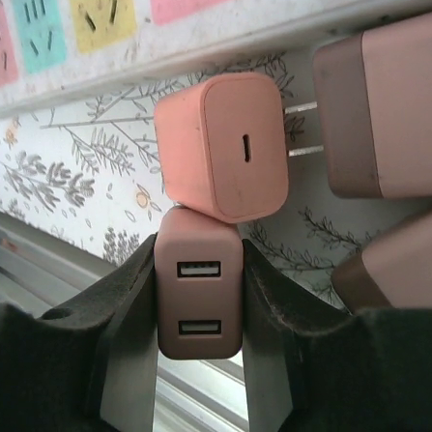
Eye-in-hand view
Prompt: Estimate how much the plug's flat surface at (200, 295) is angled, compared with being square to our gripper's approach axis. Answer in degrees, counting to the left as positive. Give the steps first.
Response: Normal (right, down, forward): x=0.05, y=0.18, z=-0.98
Fingers: x=-0.01, y=-0.79, z=0.61
Result: -2

